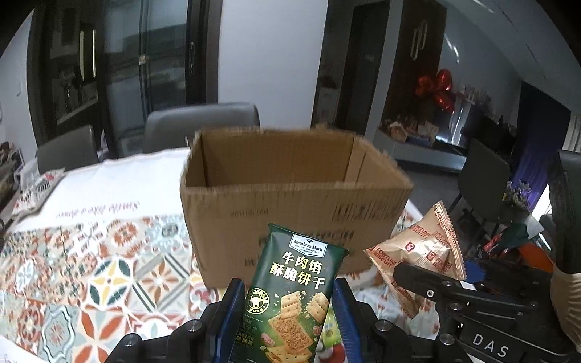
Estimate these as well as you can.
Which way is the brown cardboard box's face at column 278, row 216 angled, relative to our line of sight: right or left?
Right
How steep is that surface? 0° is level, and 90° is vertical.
88°
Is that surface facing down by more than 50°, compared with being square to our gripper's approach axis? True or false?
False
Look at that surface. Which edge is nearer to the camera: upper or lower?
Upper
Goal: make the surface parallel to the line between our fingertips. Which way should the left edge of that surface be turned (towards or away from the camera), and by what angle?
Turn it away from the camera by 11°
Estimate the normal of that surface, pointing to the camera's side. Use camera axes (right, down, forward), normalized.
x=0.20, y=0.55, z=-0.81
